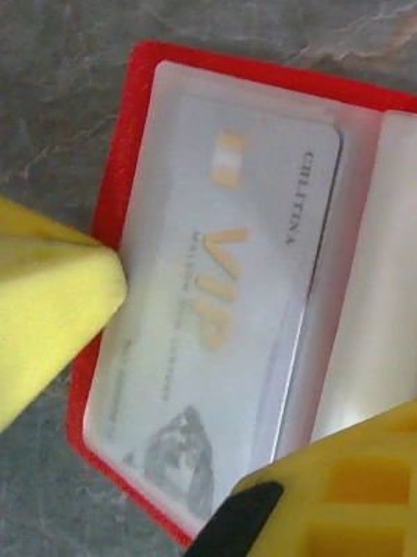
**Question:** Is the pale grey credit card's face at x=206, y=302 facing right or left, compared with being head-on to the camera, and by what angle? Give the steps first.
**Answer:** Normal (right, down, forward): x=-0.77, y=0.04, z=-0.64
Result: 50 degrees left

